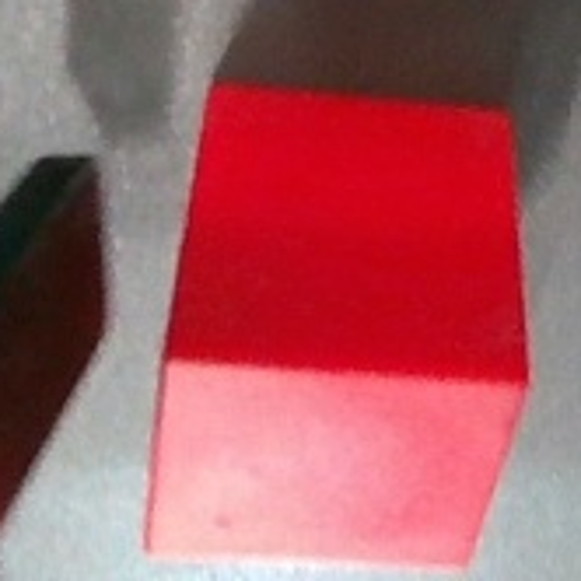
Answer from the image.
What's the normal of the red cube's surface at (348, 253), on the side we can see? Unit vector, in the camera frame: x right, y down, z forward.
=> x=0.08, y=-0.56, z=-0.82
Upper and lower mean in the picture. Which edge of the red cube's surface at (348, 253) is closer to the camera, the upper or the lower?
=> lower
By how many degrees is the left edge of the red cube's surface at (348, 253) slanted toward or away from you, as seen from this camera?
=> 8° toward
